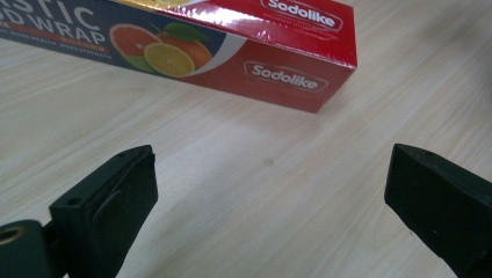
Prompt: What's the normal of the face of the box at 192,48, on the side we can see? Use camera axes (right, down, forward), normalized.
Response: x=-0.13, y=0.87, z=-0.48

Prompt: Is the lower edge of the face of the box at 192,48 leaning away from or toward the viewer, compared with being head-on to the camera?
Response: away from the viewer

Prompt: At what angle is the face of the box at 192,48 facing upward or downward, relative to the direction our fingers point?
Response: 44° downward

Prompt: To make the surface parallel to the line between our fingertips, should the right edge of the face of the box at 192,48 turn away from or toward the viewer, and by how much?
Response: turn it 8° away from the viewer

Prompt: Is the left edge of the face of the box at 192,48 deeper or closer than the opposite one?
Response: deeper

